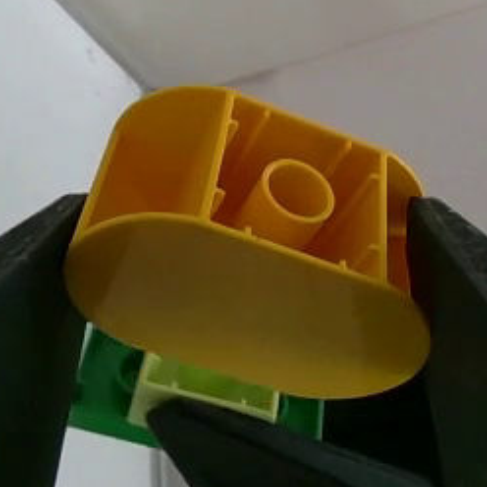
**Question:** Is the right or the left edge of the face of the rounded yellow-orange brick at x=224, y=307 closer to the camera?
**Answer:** Right

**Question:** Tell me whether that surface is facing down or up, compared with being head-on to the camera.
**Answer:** Down

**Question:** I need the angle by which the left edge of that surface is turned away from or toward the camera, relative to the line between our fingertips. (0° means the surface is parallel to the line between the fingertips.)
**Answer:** Away by 5°

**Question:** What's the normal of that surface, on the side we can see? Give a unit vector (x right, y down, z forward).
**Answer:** x=-0.11, y=0.72, z=-0.68

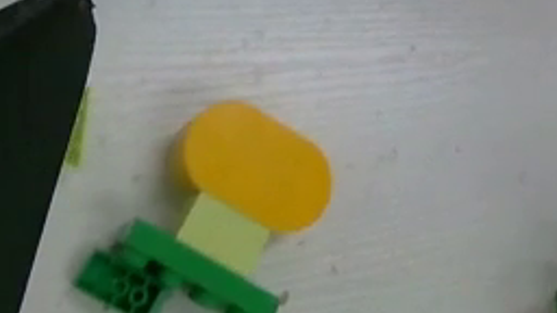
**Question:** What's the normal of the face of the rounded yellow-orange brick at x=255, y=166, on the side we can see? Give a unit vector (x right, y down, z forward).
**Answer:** x=0.29, y=-0.11, z=-0.95

